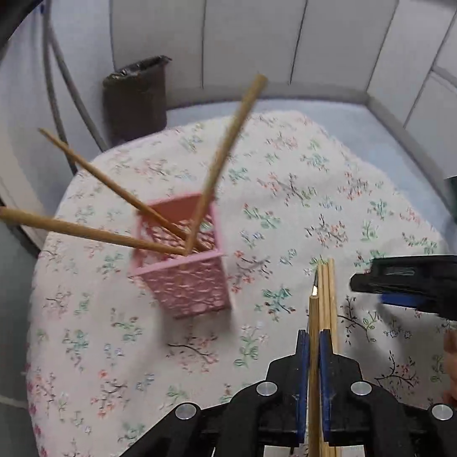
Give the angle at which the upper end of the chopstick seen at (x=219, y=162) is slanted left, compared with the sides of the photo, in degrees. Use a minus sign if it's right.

-23

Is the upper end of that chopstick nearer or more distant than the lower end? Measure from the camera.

nearer

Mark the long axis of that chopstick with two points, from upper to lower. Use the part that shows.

(x=263, y=75) and (x=186, y=255)

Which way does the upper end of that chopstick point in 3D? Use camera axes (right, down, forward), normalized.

x=0.33, y=-0.87, z=-0.36

